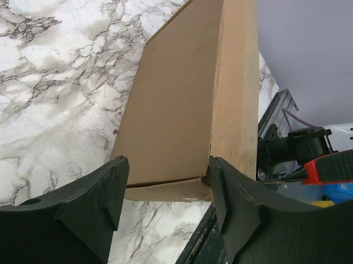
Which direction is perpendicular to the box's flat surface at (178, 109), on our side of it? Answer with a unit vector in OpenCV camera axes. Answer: [-0.75, -0.38, -0.54]
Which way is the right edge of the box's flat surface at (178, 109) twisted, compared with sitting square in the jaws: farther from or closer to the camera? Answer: closer to the camera
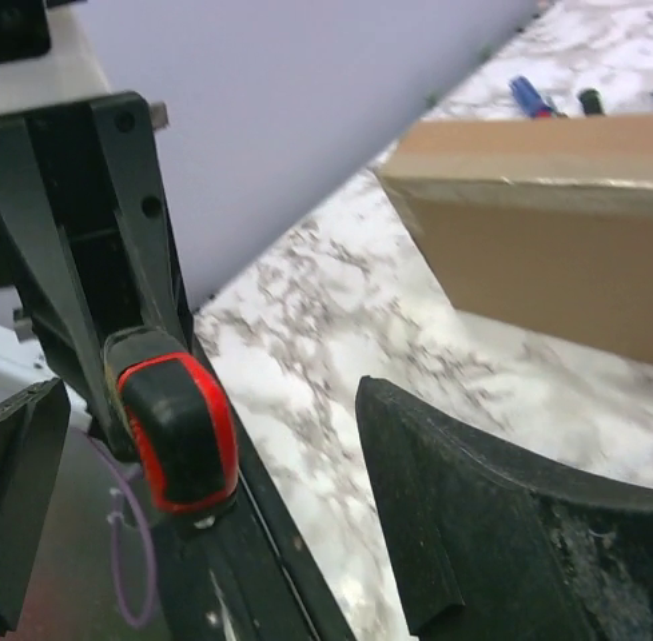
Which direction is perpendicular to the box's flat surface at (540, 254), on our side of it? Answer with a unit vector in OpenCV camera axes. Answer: [-0.57, 0.78, -0.26]
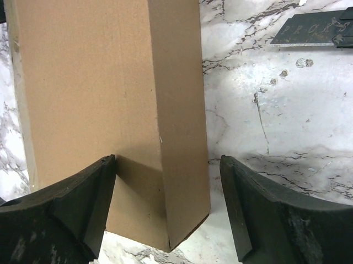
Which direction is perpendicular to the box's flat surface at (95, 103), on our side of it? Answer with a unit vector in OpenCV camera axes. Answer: [-0.56, 0.11, -0.82]
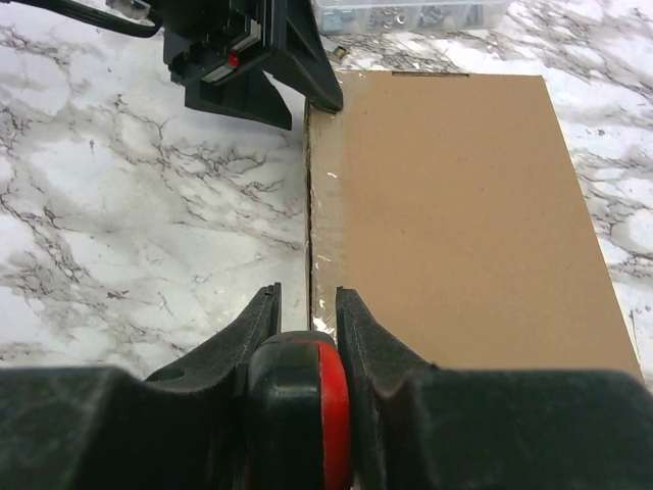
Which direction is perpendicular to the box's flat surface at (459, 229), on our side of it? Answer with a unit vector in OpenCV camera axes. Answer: [0.03, -0.38, -0.92]
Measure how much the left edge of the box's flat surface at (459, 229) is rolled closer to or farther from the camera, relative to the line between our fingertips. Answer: 3° closer to the camera
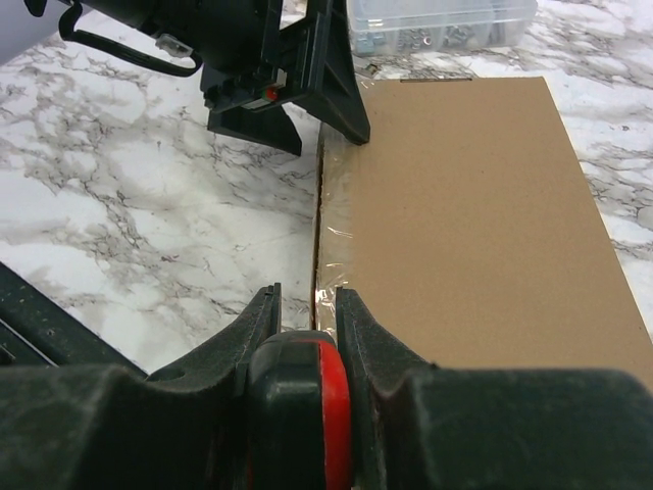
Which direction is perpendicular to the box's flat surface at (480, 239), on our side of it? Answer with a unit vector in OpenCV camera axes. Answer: [-0.04, -0.53, -0.85]
